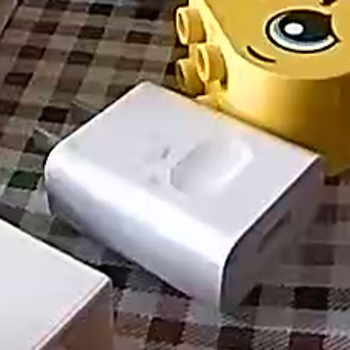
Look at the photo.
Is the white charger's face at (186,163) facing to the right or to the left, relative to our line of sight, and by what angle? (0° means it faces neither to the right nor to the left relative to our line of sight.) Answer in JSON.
{"direction": "left", "degrees": 2}
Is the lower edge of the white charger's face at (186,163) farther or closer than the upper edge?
Closer.
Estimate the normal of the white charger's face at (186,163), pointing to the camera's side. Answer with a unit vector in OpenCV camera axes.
x=-0.03, y=-0.72, z=-0.70
